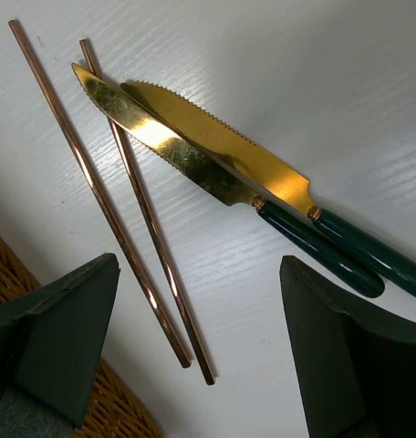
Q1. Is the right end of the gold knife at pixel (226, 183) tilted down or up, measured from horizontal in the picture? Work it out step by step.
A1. Ends: right (381, 292); left (67, 73)
Result: Down.

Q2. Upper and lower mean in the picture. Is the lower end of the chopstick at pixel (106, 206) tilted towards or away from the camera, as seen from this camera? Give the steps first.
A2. Ends: lower (189, 366); upper (12, 20)
Axis, upper to lower (right, down, forward): [0.35, 0.86, 0.36]
Result: Away.

